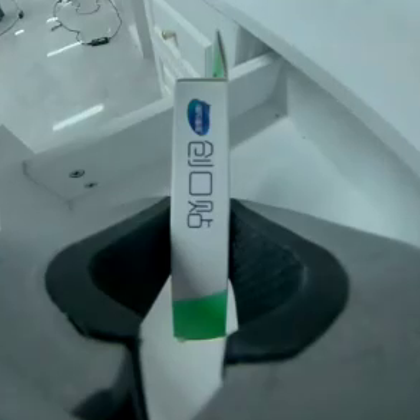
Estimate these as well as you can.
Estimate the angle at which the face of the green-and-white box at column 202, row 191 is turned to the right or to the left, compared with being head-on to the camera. 2 degrees left
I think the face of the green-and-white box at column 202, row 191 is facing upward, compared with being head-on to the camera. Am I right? nope
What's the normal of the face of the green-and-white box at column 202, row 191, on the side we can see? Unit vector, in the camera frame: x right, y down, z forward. (-0.01, 0.27, -0.96)
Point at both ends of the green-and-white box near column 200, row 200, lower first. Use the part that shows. column 200, row 339 and column 200, row 77
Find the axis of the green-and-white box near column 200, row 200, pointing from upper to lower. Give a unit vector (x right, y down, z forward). (0.00, 0.96, 0.27)
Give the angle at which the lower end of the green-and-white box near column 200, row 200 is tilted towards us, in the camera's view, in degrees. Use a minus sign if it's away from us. -18
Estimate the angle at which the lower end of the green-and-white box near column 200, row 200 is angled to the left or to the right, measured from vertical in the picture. 0 degrees
